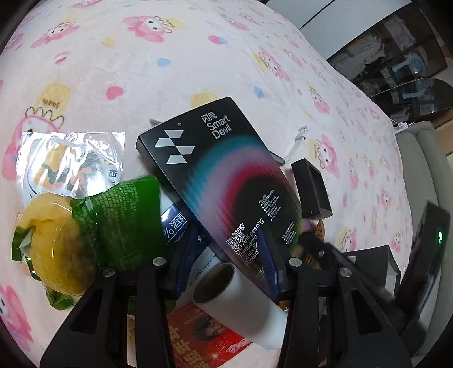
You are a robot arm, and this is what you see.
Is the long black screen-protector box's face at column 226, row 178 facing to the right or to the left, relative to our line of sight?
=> Right
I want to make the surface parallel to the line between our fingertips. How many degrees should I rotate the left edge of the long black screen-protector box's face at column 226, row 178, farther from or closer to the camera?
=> Turn it farther from the camera by 30 degrees
